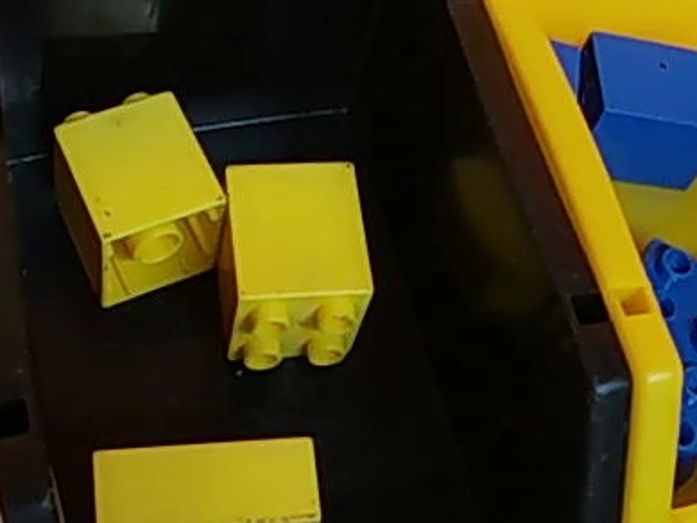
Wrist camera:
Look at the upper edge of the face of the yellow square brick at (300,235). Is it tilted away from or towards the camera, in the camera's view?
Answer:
away from the camera
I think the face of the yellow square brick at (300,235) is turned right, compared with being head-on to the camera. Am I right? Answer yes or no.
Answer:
yes
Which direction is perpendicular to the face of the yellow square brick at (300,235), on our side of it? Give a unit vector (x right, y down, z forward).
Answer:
[0.16, -0.51, -0.85]
